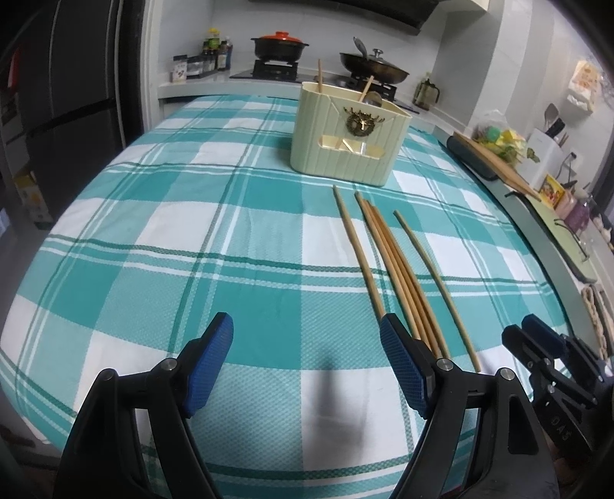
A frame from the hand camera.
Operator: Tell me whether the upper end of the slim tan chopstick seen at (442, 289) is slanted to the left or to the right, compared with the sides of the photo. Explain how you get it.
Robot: Ends: upper (395, 210); lower (479, 372)
Result: To the left
